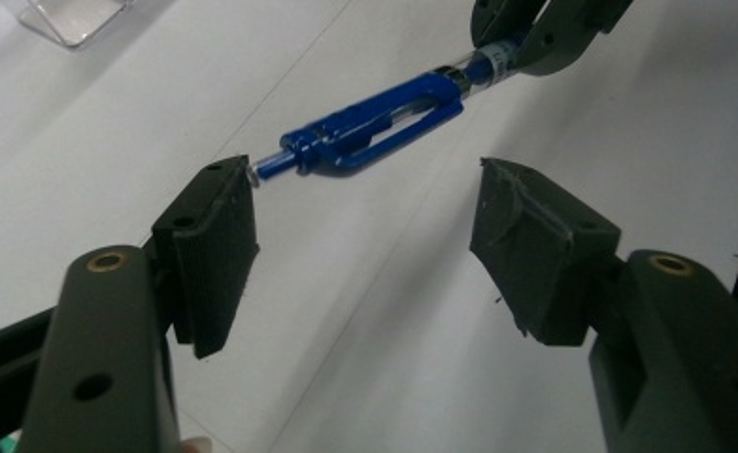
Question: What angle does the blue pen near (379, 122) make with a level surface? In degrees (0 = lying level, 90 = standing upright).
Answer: 10°

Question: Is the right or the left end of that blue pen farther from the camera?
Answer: the right end

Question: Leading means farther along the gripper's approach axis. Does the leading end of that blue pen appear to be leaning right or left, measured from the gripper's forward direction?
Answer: right

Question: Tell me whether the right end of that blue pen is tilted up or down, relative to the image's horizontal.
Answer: up

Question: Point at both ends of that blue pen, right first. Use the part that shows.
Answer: (525, 56) and (250, 180)

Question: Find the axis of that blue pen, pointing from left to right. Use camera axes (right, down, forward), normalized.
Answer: (0.81, -0.45, 0.38)

